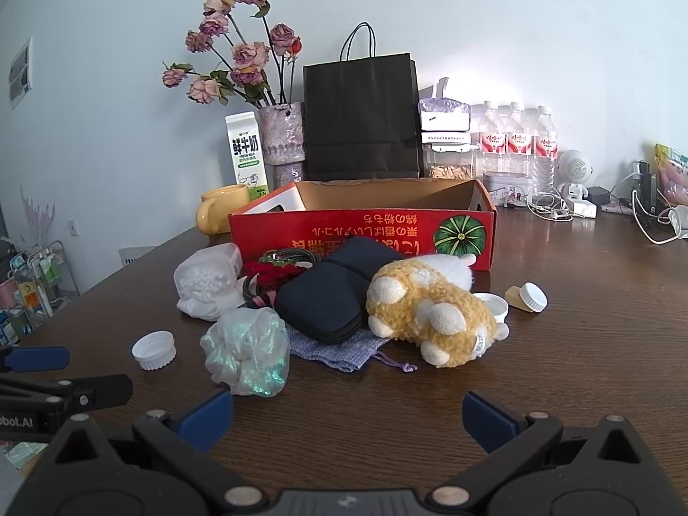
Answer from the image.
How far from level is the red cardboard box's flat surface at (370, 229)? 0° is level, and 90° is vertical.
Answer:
89°
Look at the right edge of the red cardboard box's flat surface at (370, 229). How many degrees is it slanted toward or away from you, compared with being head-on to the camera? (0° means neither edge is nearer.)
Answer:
toward me by 11°
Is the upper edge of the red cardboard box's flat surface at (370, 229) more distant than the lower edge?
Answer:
no
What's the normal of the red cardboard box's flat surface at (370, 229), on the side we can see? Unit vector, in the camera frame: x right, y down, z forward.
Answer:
[-0.25, 0.40, -0.88]
